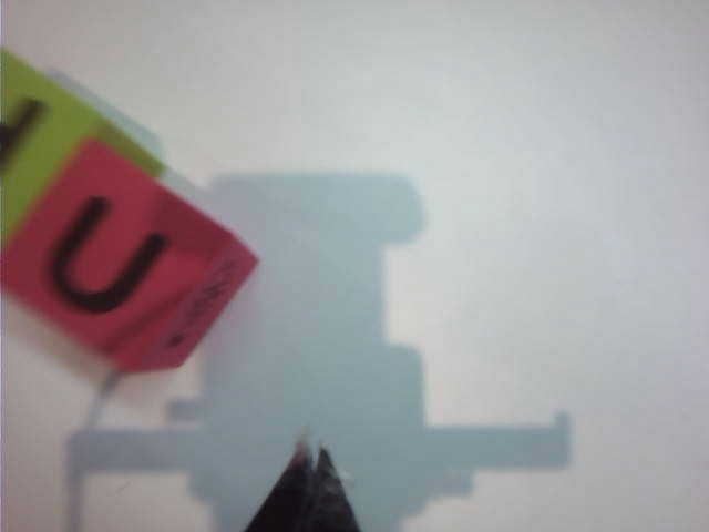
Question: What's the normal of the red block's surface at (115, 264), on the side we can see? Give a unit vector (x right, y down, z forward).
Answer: x=0.02, y=-0.07, z=-1.00

